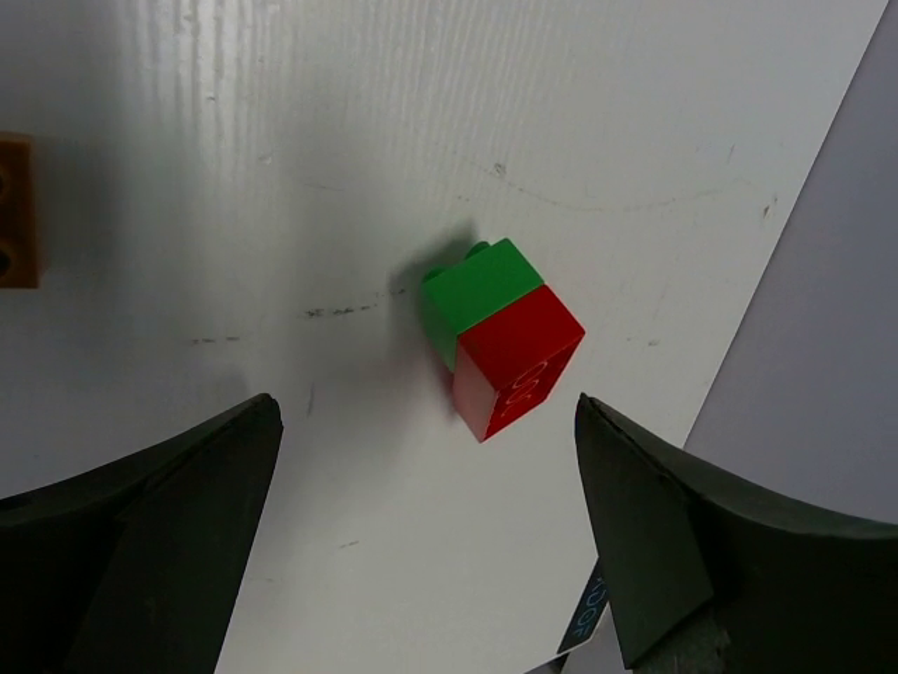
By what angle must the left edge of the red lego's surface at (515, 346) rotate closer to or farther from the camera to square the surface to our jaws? turn it farther from the camera by 1°
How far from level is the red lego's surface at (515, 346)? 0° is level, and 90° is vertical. 53°
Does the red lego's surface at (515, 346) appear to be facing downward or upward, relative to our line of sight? up
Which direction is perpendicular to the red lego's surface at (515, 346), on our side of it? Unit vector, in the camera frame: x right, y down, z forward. (0.02, -0.27, -0.96)
